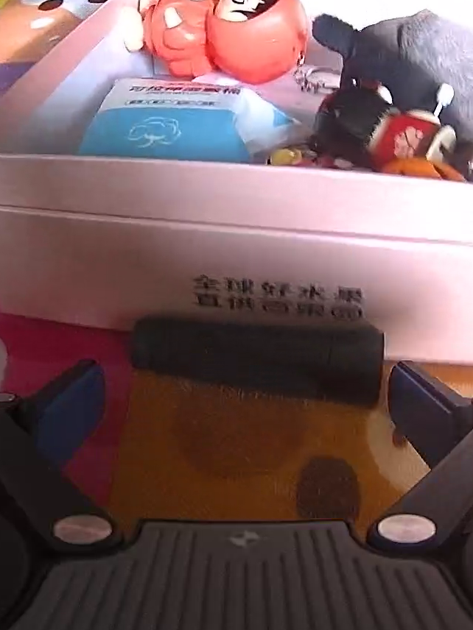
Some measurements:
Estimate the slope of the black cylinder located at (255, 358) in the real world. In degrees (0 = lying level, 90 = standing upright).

5 degrees.

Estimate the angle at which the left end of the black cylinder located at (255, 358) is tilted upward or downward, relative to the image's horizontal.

Up by 6 degrees.

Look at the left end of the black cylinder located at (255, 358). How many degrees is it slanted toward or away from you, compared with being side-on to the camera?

Away by 11 degrees.

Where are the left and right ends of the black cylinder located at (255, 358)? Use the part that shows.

(128, 343) and (384, 368)

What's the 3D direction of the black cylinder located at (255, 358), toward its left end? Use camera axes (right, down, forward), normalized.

x=-0.97, y=-0.08, z=0.23

